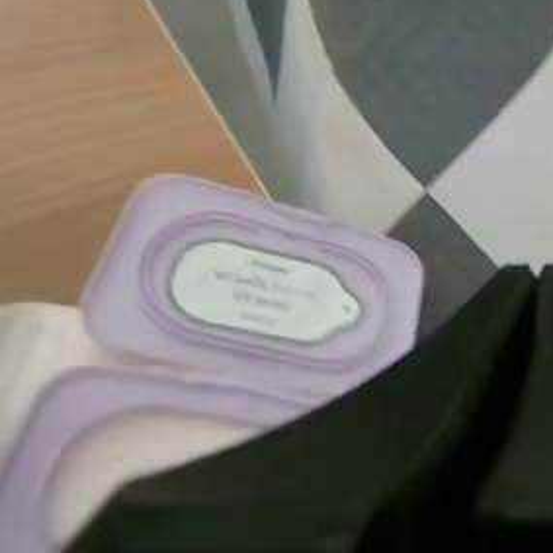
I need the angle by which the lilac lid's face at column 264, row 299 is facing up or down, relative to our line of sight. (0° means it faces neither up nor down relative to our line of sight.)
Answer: 32 degrees up.
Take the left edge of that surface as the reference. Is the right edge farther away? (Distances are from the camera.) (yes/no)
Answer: Yes.
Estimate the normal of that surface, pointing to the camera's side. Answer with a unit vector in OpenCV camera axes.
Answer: [0.30, -0.53, -0.80]
